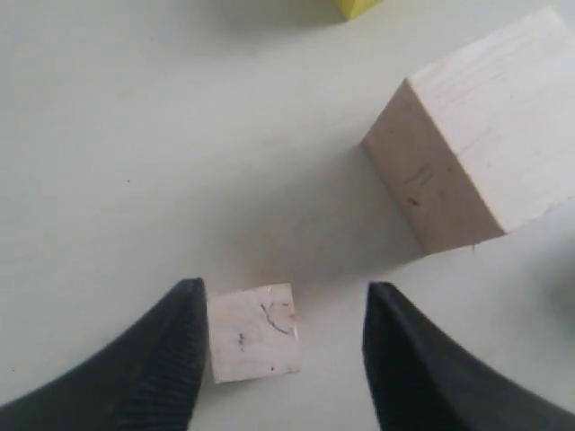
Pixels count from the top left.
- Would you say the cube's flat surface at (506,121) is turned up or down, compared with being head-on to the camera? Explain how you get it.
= Normal (right, down, forward): [0.06, -0.16, -0.99]
Result: up
